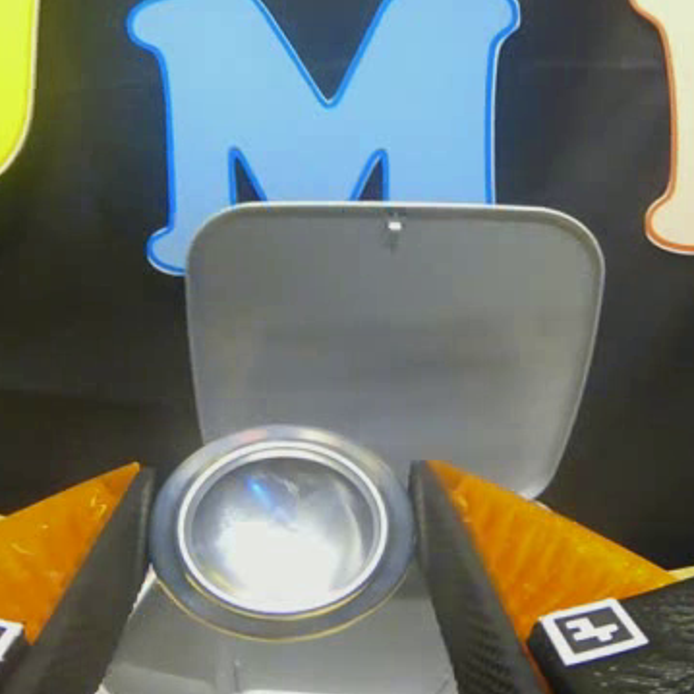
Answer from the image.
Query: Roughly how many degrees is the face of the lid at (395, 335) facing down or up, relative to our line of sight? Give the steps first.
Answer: Normal (right, down, forward): (-0.06, 0.47, -0.88)
Result: 27° down
